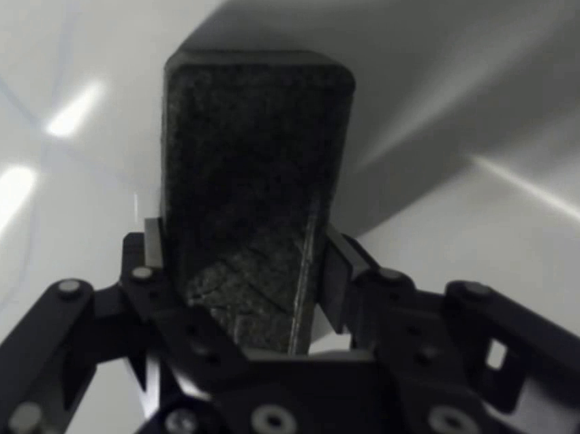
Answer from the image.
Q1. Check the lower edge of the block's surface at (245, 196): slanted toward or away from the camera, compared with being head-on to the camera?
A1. away

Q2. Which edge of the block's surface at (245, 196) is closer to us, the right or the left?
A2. left

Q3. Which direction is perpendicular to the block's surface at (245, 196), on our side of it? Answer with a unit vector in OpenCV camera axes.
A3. (0.26, 0.41, -0.87)

